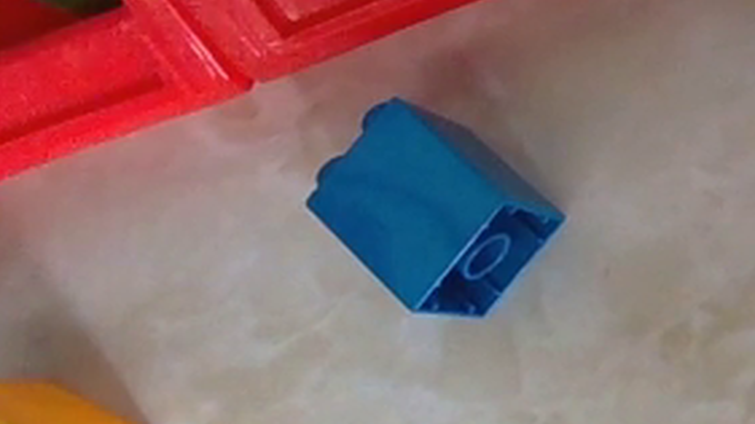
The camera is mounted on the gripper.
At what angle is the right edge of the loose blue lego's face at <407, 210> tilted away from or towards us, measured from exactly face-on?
Towards us by 32 degrees.
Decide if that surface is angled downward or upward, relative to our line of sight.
Upward.
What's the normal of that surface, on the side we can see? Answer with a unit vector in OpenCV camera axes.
[-0.54, -0.15, -0.83]
